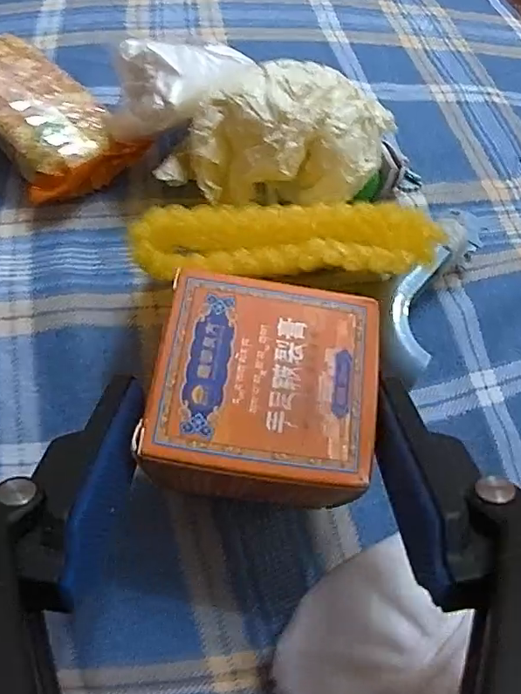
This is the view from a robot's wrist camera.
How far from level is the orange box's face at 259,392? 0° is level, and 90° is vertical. 4 degrees.
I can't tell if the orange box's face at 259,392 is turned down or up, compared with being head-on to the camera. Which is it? Up.
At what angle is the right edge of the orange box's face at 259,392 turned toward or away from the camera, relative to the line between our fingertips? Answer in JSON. {"direction": "away", "degrees": 6}
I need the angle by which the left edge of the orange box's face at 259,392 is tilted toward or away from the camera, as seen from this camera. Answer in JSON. {"direction": "toward", "degrees": 6}
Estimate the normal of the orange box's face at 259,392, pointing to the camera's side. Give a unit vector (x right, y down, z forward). x=0.11, y=-0.37, z=-0.92
